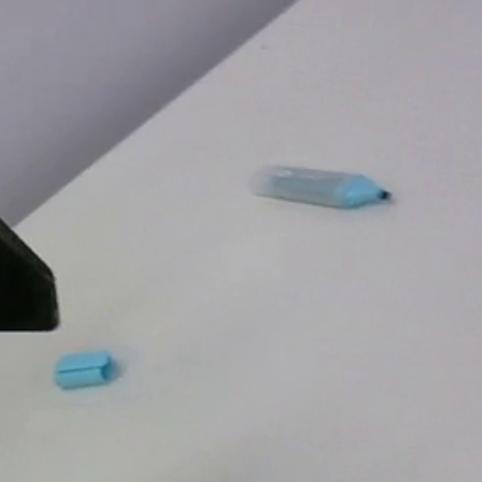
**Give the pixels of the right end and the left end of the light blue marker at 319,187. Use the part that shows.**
391,196 and 253,178

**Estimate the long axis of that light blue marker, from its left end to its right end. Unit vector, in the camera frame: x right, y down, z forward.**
x=0.69, y=0.21, z=-0.69

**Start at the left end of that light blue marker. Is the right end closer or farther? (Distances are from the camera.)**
closer

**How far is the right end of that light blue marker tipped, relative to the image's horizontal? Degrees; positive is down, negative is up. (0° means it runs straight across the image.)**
8

